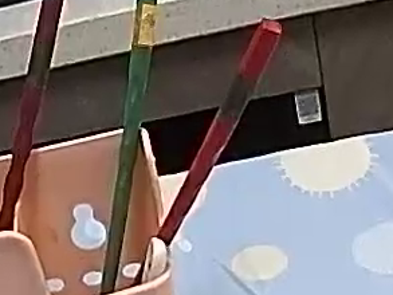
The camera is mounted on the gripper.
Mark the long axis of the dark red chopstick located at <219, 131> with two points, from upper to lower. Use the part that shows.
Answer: <275, 19> and <161, 242>
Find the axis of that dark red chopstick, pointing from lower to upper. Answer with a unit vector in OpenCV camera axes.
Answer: [0.38, -0.73, -0.57]
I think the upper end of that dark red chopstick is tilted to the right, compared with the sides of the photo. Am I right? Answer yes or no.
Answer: Yes
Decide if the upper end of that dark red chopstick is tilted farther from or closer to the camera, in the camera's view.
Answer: Closer
